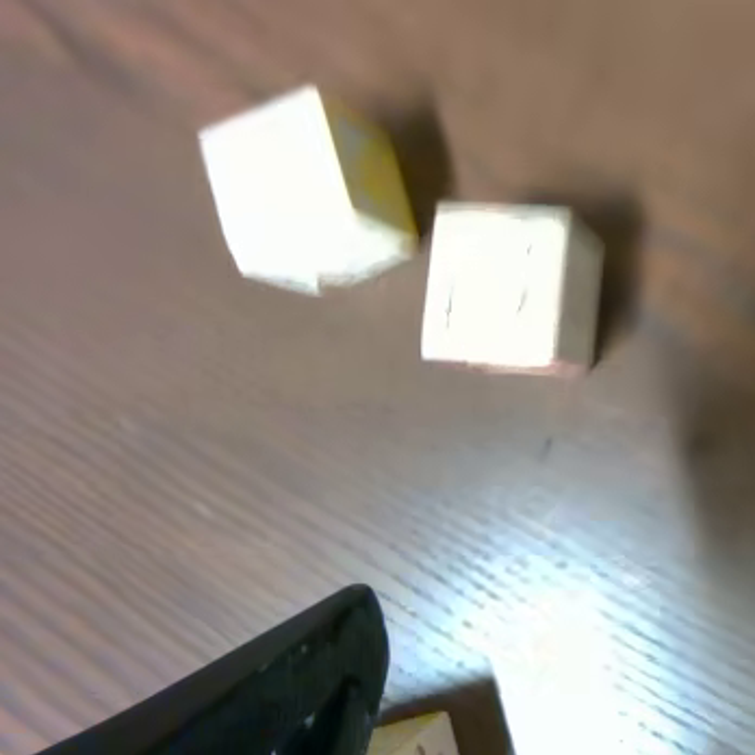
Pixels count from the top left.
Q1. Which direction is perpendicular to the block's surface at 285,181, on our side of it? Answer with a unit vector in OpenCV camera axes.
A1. [-0.47, -0.05, -0.88]

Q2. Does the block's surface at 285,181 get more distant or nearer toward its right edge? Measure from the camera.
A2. nearer

